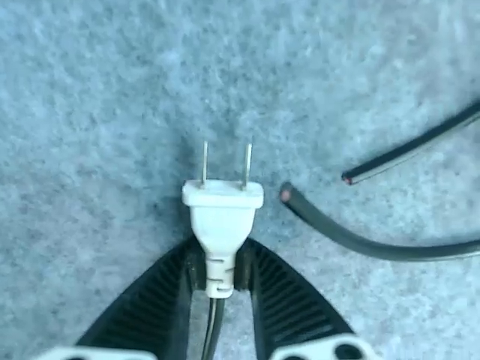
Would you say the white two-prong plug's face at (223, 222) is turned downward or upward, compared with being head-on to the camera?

downward

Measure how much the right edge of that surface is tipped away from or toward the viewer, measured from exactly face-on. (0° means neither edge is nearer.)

toward the viewer by 3 deg

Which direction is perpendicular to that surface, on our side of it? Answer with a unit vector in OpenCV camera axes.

x=0.00, y=0.36, z=-0.93

